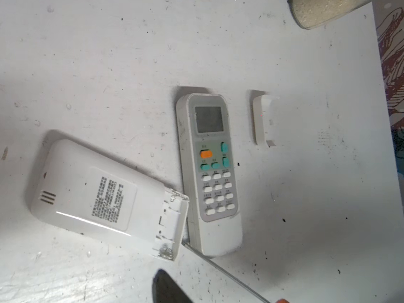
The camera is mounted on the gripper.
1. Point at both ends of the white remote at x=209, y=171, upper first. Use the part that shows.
x=198, y=92 and x=220, y=257
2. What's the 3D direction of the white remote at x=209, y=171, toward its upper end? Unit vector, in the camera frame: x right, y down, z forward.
(-0.12, -0.99, -0.05)
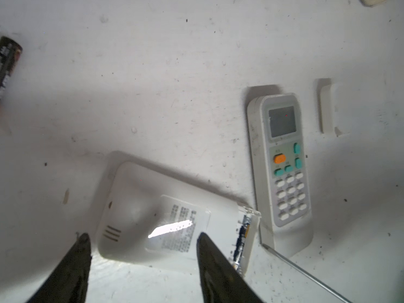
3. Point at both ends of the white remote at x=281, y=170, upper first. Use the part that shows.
x=271, y=94 and x=292, y=258
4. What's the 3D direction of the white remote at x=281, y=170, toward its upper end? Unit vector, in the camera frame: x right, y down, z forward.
(-0.15, -0.97, -0.19)
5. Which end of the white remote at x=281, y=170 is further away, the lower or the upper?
the lower end
